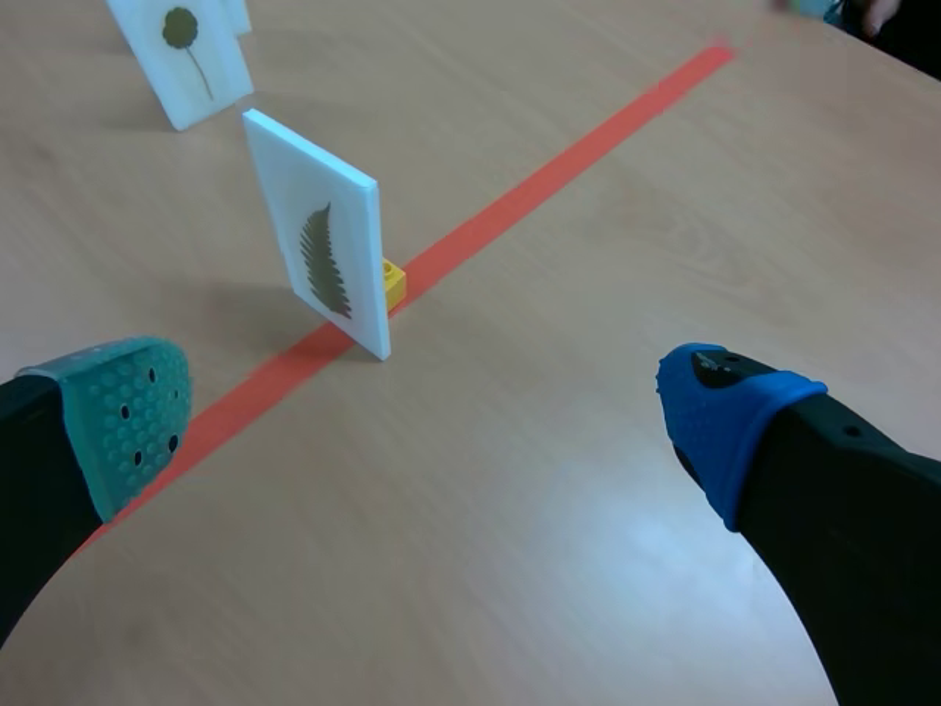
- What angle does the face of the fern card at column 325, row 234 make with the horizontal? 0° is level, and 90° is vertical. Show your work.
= Normal (right, down, forward): x=-0.59, y=0.65, z=-0.47
Up: x=0.07, y=-0.49, z=-0.87
Result: 87 deg
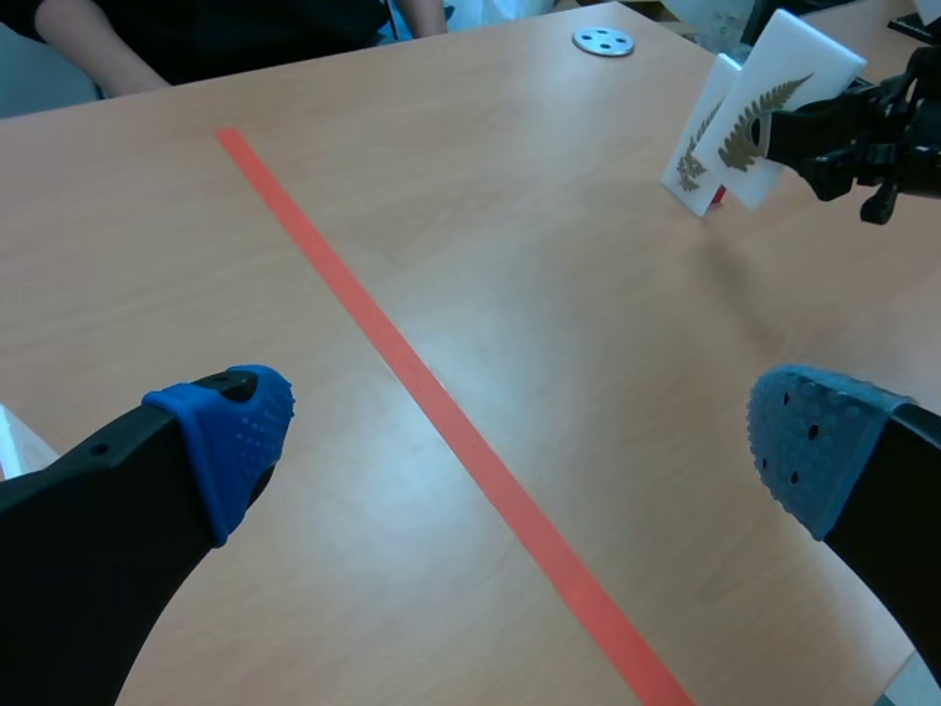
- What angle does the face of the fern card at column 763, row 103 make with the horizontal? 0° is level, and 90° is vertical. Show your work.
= Normal (right, down, forward): x=-0.88, y=0.29, z=-0.37
Up: x=0.08, y=-0.60, z=-0.79
Result: 87 deg
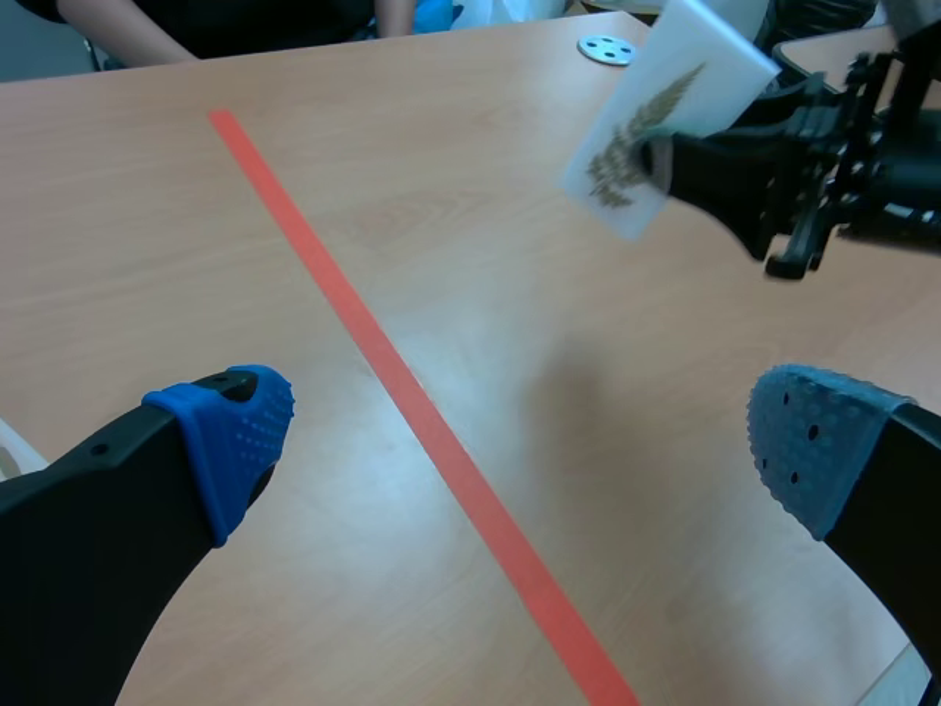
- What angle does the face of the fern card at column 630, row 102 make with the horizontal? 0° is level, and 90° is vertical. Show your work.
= Normal (right, down, forward): x=-0.41, y=0.62, z=-0.66
Up: x=0.13, y=-0.59, z=-0.79
Result: 84 deg
